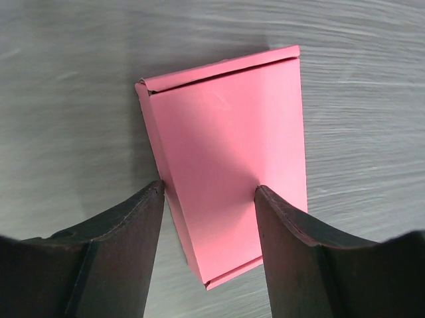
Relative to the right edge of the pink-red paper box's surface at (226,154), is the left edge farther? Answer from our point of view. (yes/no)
No.
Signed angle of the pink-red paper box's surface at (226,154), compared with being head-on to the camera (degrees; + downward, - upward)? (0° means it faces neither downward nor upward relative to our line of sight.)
20
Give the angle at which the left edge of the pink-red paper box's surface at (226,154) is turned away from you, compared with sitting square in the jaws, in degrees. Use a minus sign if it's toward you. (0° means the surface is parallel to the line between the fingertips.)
-23
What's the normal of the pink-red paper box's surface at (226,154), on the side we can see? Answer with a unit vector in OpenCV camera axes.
x=0.38, y=0.32, z=-0.87
